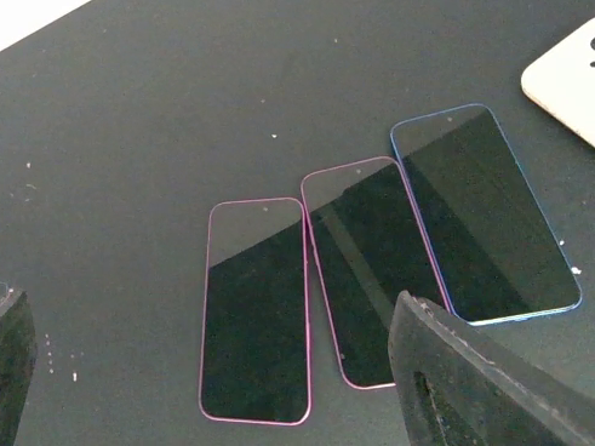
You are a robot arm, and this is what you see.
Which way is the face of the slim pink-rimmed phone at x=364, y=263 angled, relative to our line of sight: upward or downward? up
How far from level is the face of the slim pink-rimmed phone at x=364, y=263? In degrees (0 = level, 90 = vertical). 4 deg
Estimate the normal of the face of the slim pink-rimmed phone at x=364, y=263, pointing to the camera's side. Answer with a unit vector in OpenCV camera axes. [-0.20, -0.36, -0.91]
